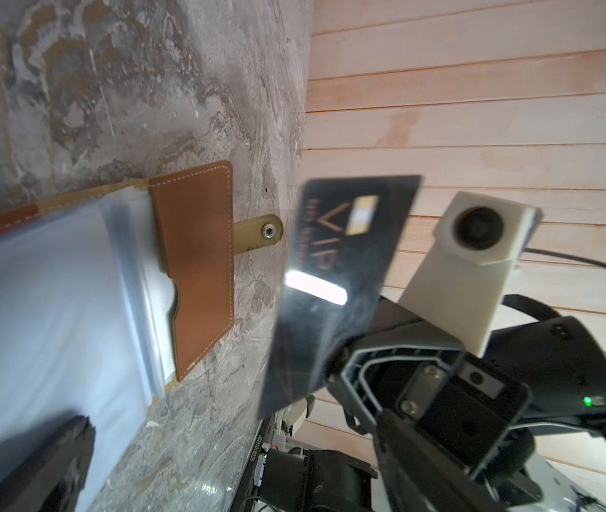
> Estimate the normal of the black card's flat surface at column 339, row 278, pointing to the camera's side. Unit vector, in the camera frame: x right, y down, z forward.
(0.64, 0.46, -0.62)
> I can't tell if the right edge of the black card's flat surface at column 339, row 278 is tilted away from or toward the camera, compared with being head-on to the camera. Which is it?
Away
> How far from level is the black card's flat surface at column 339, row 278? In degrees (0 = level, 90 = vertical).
41 degrees
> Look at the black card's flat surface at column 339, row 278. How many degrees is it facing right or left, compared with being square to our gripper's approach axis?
28 degrees right
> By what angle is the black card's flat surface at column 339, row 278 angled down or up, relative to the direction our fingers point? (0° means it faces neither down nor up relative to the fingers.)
6 degrees down
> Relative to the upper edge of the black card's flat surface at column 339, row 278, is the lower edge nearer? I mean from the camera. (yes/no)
No
